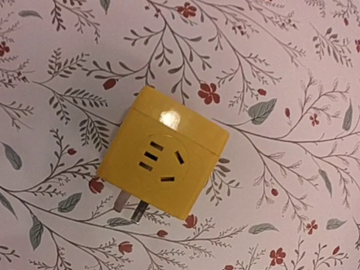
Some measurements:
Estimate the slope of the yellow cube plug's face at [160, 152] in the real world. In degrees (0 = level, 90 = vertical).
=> 1°
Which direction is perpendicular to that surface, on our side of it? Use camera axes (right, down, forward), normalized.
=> [0.19, -0.04, -0.98]
